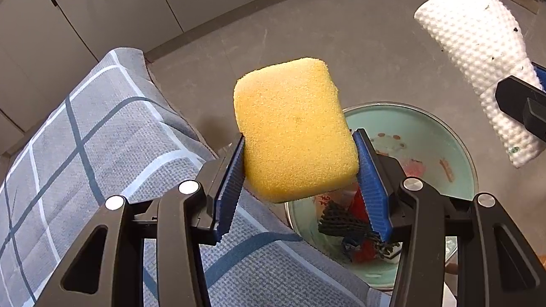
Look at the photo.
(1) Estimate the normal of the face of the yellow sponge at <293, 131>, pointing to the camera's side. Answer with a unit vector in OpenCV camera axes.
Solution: (-0.14, -0.30, -0.94)
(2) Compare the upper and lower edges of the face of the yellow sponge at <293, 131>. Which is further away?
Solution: Upper
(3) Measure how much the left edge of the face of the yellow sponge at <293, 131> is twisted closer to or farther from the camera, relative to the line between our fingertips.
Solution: 4 deg farther
